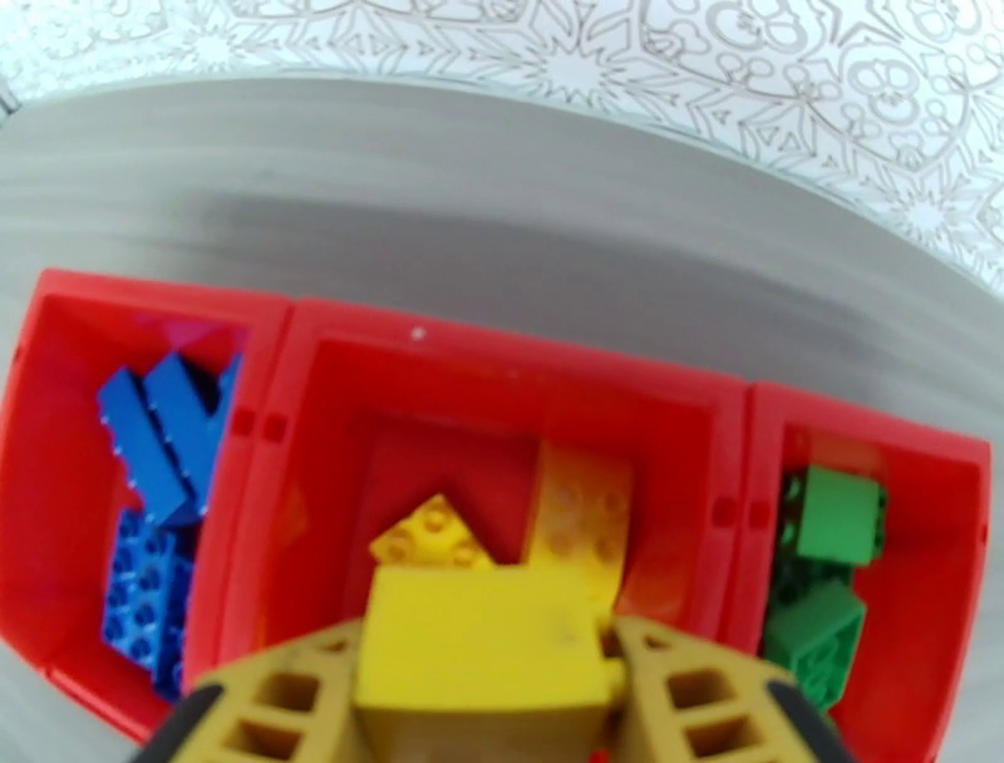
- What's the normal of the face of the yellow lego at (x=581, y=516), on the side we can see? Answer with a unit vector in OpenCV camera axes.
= (0.02, -0.33, -0.94)
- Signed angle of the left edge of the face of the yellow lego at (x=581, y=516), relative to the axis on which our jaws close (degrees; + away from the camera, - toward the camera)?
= -1
